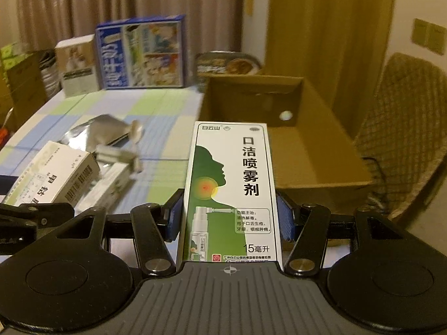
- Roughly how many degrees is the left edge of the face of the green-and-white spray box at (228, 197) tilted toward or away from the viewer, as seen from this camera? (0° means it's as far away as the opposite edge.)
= 2° toward
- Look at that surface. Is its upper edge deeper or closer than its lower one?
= Deeper
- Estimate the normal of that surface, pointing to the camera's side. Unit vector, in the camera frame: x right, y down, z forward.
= [0.01, -0.62, -0.79]
